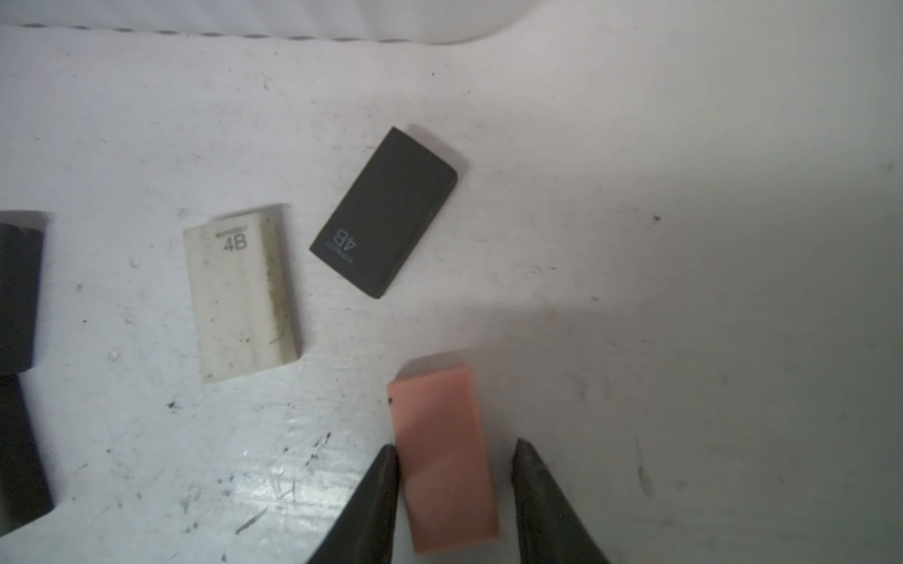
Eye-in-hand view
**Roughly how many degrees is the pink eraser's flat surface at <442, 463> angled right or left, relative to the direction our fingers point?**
left by 2 degrees

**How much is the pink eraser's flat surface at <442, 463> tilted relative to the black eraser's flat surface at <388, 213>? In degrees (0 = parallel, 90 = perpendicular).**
5 degrees

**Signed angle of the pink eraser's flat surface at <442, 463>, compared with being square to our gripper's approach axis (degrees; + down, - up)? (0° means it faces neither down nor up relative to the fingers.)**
-32

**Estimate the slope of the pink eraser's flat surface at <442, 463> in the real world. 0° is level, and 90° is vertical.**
1 degree

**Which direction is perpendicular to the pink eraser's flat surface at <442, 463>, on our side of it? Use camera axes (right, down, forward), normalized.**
x=-0.03, y=-0.08, z=-1.00

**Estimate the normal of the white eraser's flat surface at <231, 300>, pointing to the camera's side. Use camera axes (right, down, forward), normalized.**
x=-0.01, y=-0.07, z=-1.00

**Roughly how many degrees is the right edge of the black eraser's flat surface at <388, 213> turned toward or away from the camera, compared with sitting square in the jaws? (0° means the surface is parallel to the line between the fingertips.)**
away by 3 degrees

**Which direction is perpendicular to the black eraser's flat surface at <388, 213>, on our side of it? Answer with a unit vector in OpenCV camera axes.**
x=0.05, y=-0.04, z=-1.00

